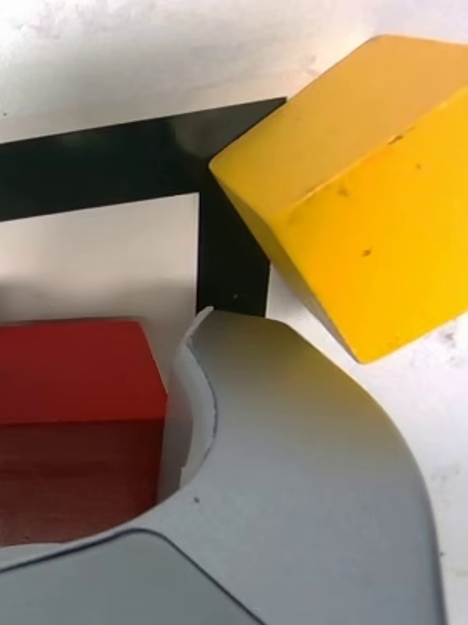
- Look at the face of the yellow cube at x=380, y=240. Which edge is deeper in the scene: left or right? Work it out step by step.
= Normal (right, down, forward): x=0.28, y=0.47, z=-0.84
Result: Right
